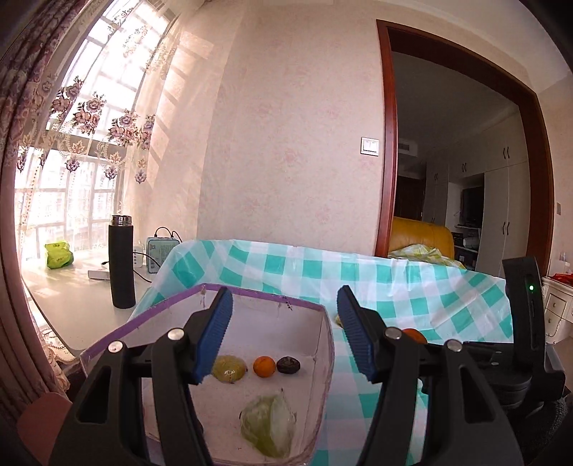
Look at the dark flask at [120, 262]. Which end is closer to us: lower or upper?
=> Upper
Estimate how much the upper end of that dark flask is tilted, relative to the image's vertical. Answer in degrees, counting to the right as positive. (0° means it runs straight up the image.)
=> -3
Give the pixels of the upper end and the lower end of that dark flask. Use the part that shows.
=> [121, 215] and [125, 309]
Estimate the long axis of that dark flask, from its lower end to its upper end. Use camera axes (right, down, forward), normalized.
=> x=0.10, y=-0.99, z=-0.07
